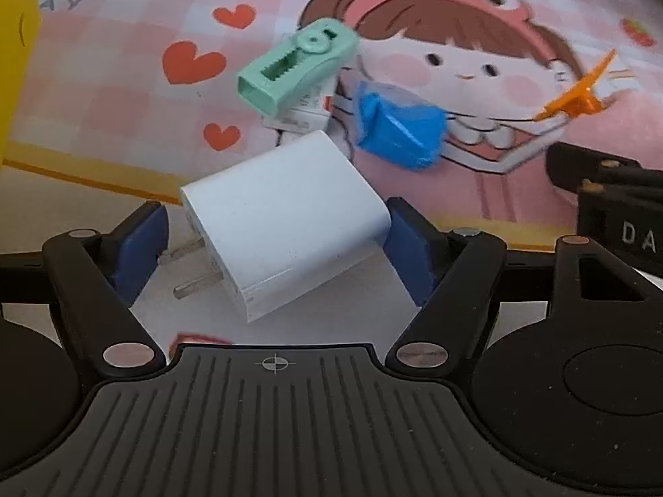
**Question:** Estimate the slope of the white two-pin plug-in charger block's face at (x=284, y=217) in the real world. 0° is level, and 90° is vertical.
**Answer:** 4 deg

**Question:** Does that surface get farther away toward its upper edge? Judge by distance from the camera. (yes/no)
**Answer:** Yes

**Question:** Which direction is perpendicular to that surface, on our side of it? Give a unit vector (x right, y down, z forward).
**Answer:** x=0.12, y=-0.46, z=-0.88

